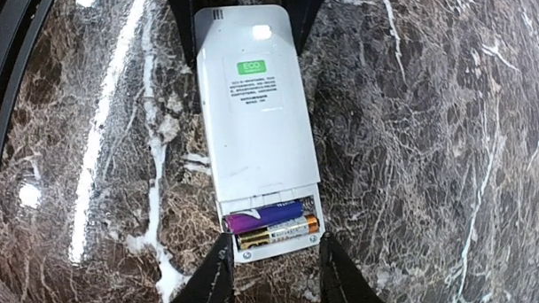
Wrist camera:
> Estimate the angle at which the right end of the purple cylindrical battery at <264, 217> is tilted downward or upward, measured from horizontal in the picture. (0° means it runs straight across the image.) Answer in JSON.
{"direction": "up", "degrees": 14}
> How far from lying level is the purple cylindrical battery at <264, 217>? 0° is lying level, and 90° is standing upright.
9 degrees
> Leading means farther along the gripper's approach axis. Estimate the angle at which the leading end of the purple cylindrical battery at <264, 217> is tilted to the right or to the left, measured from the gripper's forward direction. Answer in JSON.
{"direction": "right", "degrees": 64}
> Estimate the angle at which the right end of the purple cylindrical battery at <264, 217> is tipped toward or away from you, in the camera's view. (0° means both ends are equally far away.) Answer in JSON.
{"direction": "away", "degrees": 21}
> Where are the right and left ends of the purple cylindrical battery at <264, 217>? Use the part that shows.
<303, 207> and <226, 226>
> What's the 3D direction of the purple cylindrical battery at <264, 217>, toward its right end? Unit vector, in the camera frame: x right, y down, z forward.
[0.90, -0.15, 0.40]
